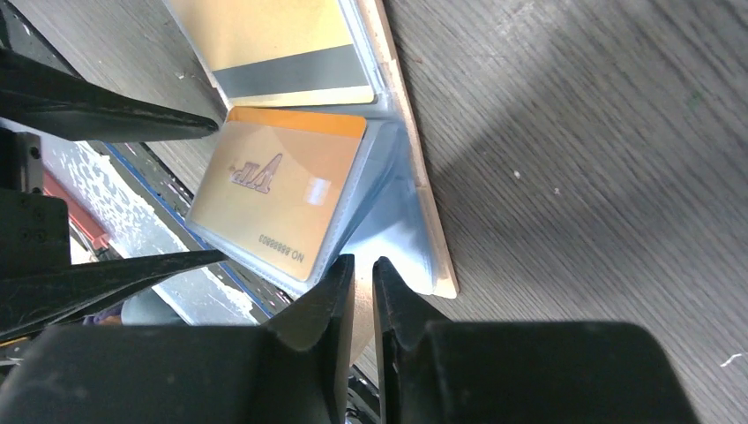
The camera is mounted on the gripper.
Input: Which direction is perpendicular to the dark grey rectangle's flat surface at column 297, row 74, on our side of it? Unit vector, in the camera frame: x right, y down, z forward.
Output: (-0.55, 0.65, -0.53)
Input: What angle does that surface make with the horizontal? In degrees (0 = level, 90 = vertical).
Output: 6 degrees
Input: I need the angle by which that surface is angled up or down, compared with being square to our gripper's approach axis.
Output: down by 2 degrees
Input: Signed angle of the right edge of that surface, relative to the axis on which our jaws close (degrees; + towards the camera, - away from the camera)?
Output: 34
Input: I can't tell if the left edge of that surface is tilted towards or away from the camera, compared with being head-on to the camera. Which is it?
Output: away from the camera
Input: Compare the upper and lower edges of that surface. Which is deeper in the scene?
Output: the lower edge
